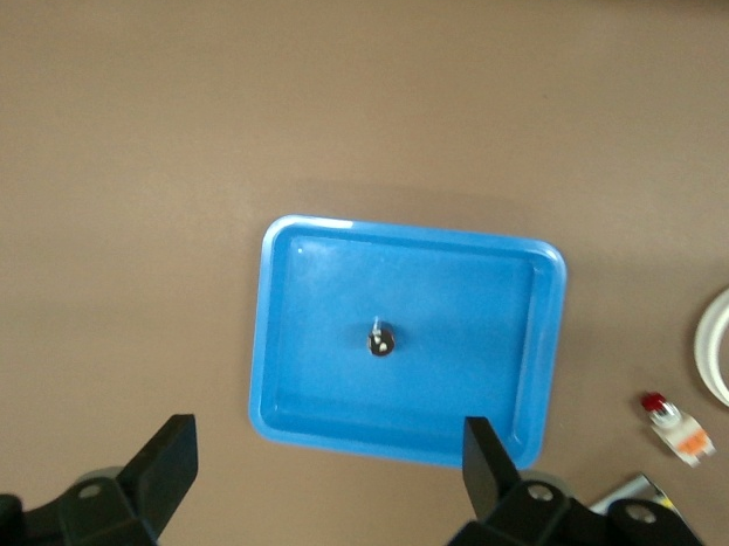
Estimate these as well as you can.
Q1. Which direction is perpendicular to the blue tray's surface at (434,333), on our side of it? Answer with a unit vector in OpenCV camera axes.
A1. [-0.06, 0.08, -0.99]

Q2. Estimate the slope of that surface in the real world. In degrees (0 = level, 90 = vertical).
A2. 0°

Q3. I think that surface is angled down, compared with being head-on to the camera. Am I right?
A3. Yep

